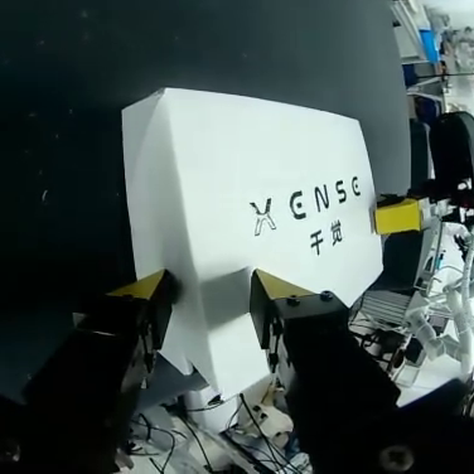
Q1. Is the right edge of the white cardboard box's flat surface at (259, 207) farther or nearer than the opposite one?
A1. Farther.

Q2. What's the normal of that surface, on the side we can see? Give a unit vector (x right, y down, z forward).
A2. [0.63, 0.03, -0.78]

